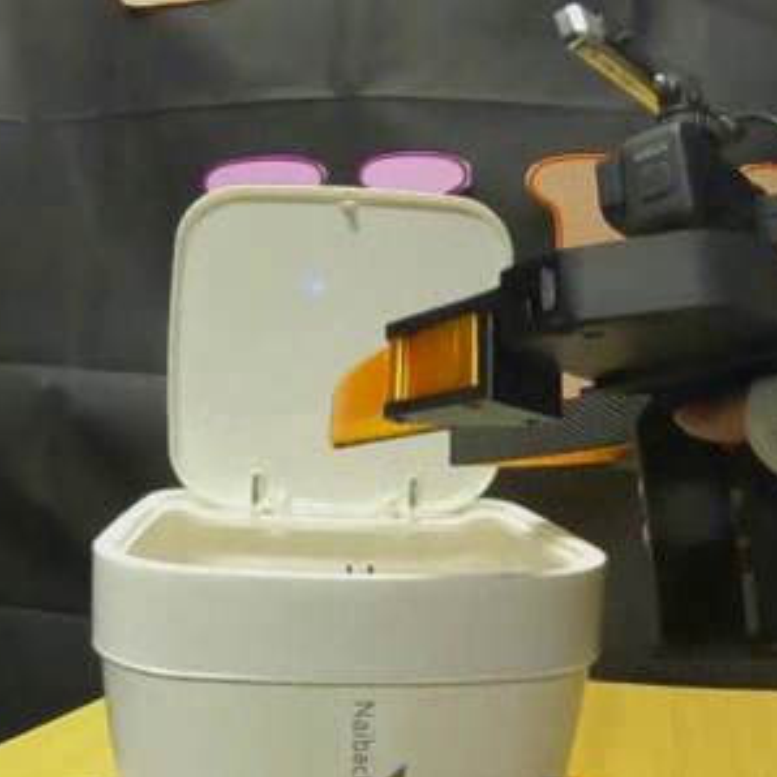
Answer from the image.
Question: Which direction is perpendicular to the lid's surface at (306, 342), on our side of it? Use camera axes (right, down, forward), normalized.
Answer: (0.13, 0.20, -0.97)

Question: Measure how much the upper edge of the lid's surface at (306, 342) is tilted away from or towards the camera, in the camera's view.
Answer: towards by 8 degrees

